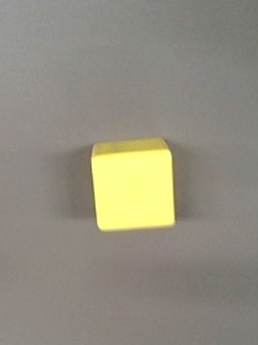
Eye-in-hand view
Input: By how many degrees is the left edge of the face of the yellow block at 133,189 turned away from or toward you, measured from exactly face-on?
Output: toward by 3°
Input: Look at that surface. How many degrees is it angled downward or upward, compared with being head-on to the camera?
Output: down by 14°
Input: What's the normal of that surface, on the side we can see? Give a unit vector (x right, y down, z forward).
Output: (0.04, 0.21, -0.98)
